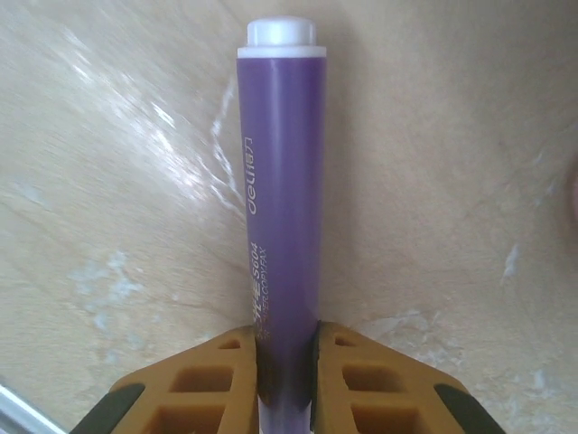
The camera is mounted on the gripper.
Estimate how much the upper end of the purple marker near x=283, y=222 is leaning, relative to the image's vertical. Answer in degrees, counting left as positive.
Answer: 0
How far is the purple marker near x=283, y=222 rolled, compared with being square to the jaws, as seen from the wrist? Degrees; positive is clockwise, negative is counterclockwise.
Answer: 1
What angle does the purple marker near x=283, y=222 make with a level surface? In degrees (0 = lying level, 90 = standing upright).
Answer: 2 deg.
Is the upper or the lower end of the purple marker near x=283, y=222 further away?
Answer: Lower.
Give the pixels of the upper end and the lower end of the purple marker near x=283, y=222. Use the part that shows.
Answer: x=284, y=16 and x=283, y=433
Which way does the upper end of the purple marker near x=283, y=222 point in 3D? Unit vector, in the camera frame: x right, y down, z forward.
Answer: (0.01, -0.93, -0.38)
